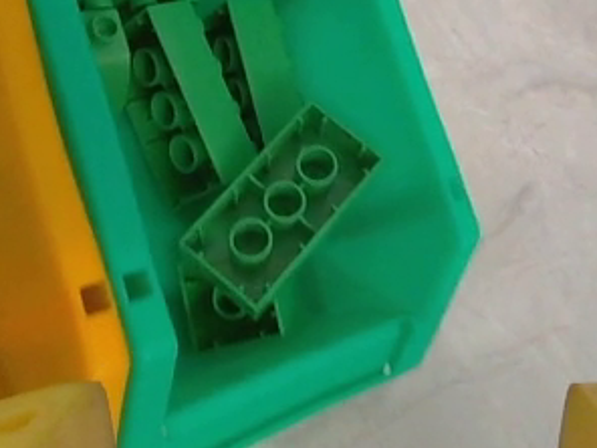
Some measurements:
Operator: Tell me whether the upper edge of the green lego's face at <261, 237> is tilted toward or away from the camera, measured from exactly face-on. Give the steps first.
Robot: Normal (right, down, forward): (0.04, -0.26, -0.96)
Result: away from the camera
